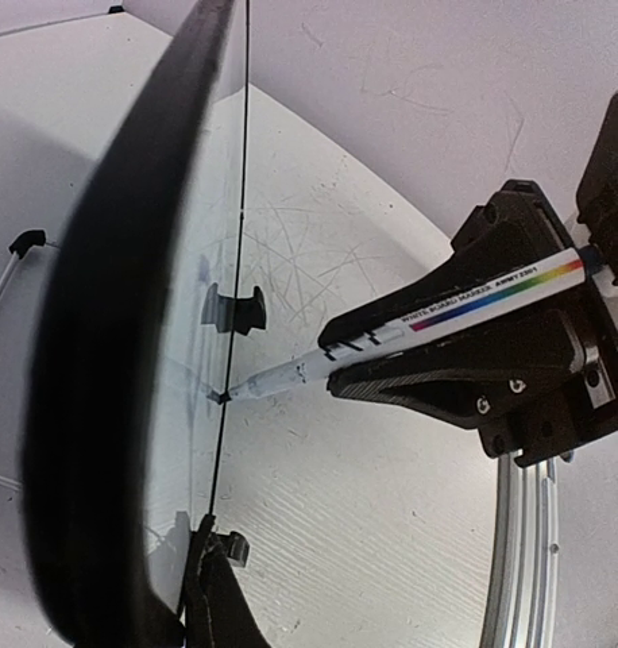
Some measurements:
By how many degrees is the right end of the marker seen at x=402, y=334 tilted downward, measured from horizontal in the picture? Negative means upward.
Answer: -21
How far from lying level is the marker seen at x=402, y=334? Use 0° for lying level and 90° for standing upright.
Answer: 59 degrees
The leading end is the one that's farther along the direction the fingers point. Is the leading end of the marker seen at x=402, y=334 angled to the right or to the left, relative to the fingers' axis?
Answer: left
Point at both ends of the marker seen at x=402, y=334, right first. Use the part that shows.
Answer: x=582, y=260 and x=217, y=397
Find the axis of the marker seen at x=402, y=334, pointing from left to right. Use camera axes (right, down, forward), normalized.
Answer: x=0.91, y=-0.34, z=-0.26
